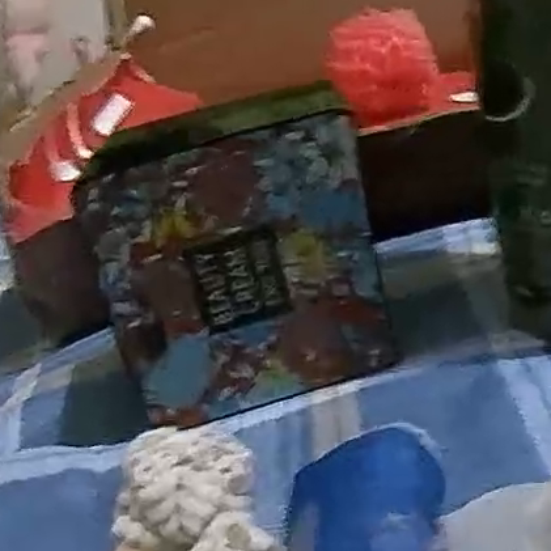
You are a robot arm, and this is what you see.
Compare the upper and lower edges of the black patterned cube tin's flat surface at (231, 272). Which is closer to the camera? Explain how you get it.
Normal (right, down, forward): x=0.03, y=0.38, z=-0.92
Result: The upper edge
